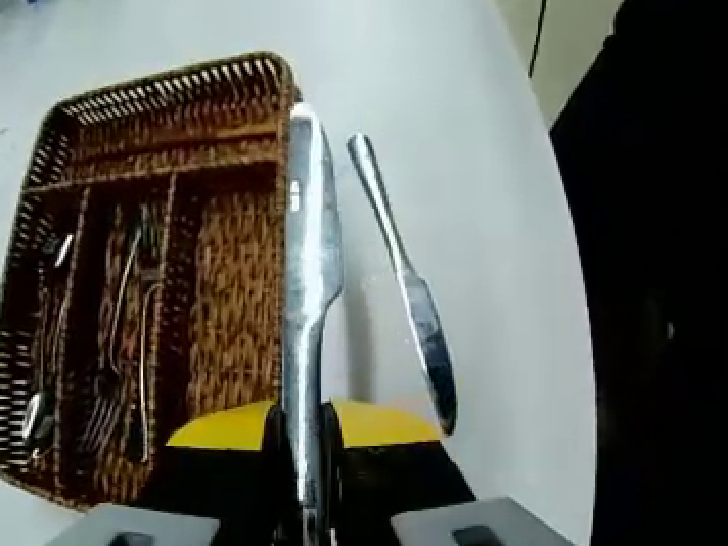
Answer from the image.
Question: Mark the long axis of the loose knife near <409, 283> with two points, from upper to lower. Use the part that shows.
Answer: <352, 135> and <456, 432>

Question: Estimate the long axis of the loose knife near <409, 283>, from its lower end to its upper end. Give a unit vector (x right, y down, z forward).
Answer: [-0.30, -0.91, 0.27]

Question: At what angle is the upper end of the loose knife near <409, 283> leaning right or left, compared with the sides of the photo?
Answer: 19° left

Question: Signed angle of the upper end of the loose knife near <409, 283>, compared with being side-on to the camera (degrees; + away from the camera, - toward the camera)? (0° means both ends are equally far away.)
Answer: 14

